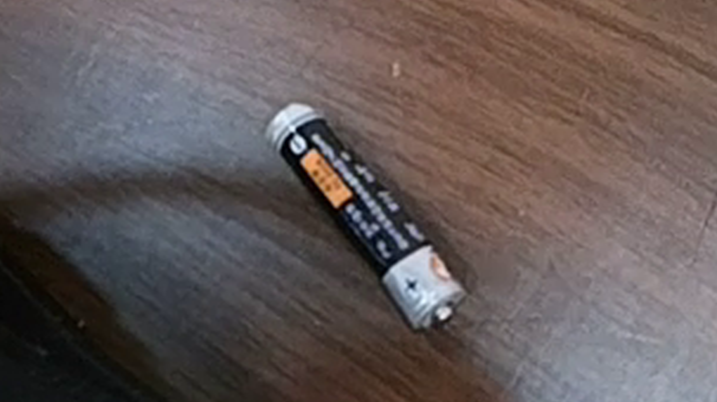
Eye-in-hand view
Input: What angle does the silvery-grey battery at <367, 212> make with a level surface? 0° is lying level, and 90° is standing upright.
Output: 0°.
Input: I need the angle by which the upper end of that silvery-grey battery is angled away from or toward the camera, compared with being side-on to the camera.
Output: Away by 20°.
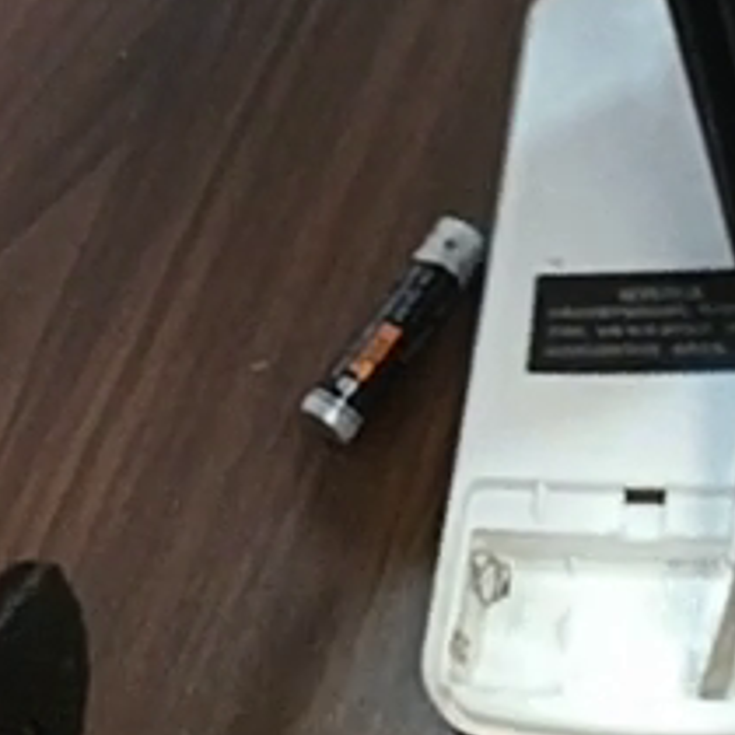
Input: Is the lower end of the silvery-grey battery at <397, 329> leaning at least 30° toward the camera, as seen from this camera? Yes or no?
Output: No.
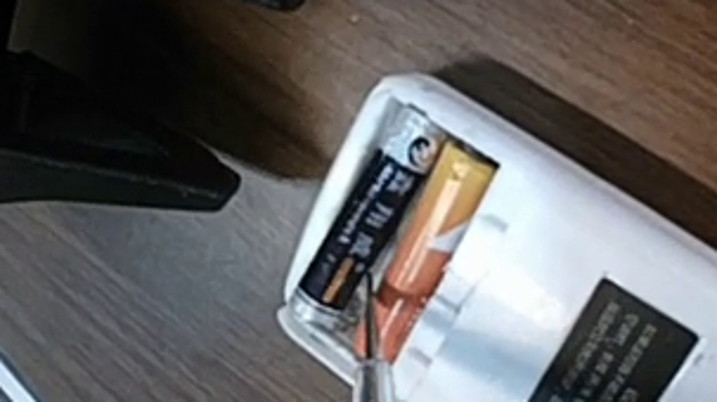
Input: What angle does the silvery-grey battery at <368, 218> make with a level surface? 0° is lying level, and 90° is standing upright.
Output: 4°.
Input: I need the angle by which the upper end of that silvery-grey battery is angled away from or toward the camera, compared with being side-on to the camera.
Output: Toward by 22°.
